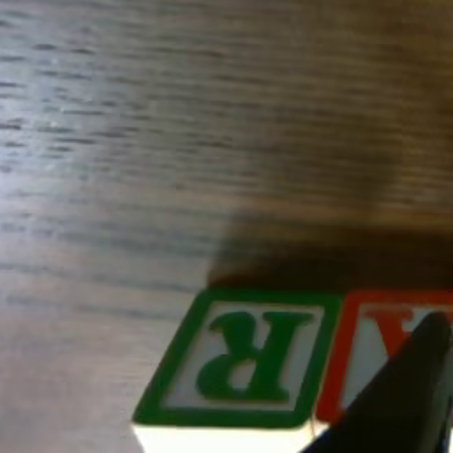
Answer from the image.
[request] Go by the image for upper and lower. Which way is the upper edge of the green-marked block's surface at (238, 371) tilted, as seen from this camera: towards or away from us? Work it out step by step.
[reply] Normal (right, down, forward): (-0.25, -0.70, -0.66)
Result: Away from us
